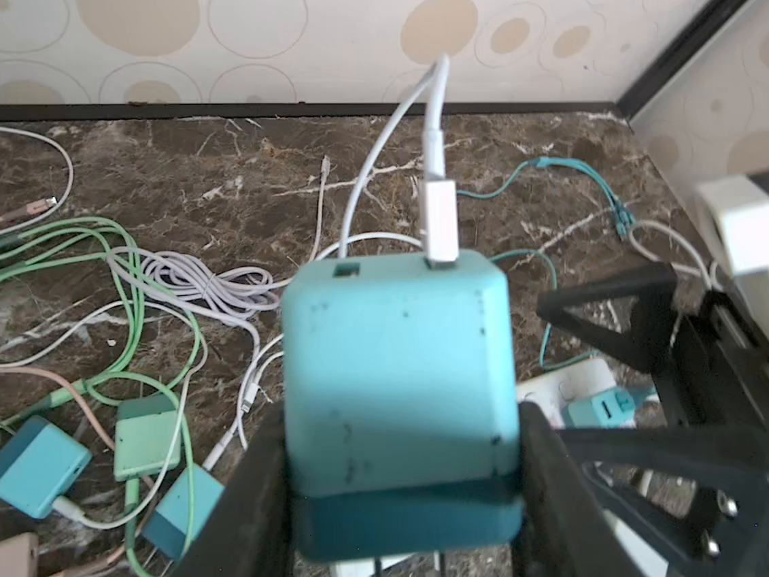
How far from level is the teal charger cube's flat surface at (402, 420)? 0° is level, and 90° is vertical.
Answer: 36 degrees
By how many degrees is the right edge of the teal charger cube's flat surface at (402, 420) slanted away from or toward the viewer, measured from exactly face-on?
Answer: 4 degrees away from the viewer
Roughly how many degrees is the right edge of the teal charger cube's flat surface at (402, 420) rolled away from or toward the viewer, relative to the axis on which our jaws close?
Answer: 3 degrees away from the viewer
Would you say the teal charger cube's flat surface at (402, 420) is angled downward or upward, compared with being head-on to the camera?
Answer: downward
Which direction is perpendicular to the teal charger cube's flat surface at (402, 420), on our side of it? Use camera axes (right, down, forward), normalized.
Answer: x=0.02, y=0.16, z=-0.99
